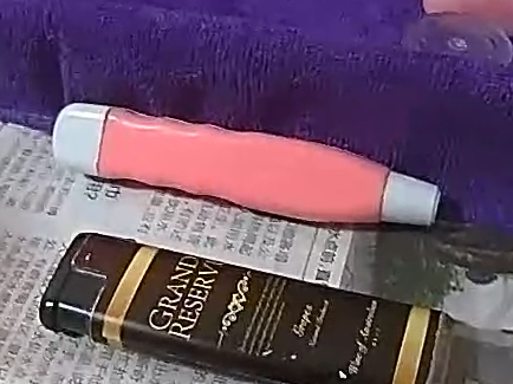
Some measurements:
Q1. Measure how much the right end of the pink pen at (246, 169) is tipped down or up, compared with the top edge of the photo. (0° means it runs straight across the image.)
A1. 12 degrees down

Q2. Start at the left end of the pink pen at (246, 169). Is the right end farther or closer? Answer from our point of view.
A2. Closer

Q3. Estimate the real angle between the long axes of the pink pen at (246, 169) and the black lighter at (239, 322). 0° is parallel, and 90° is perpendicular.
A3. 1 degree

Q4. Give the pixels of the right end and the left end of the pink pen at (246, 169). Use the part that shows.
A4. (440, 211) and (51, 132)

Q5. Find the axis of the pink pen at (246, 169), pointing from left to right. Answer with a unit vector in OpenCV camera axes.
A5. [0.95, 0.20, -0.23]

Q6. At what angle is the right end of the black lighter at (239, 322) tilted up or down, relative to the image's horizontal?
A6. 14 degrees down

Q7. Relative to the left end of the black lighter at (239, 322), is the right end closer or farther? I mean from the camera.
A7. Closer

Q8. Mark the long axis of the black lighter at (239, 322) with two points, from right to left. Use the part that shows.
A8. (433, 368) and (46, 272)

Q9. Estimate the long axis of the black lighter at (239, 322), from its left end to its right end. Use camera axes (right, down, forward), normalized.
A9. [0.95, 0.20, -0.24]

